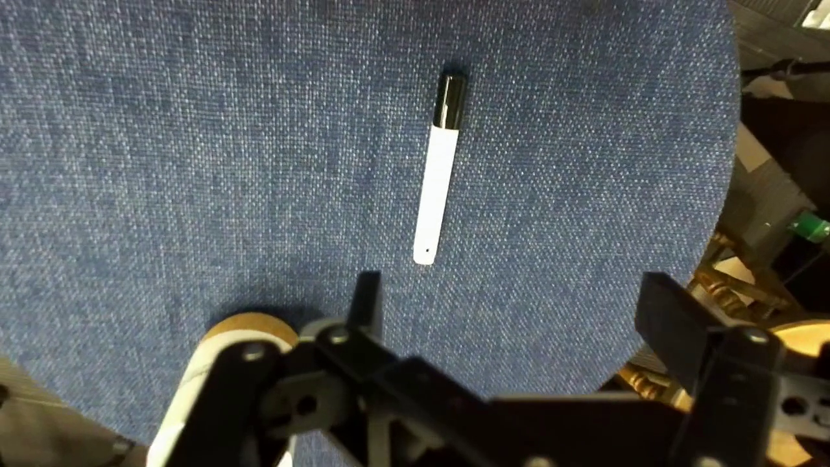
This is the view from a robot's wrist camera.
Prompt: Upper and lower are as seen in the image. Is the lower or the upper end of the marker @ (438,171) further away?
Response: Lower

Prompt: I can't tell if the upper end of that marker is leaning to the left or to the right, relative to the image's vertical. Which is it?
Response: Right

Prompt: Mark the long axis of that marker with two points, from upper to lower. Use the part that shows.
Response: (455,72) and (421,264)

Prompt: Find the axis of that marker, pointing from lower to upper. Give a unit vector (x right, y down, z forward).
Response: (0.14, -0.86, -0.50)

